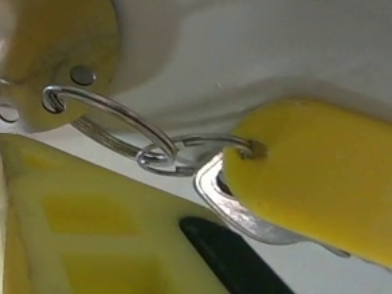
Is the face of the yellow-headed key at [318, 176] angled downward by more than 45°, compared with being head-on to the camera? No.
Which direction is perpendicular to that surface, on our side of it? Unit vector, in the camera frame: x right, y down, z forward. (-0.03, 0.35, -0.94)
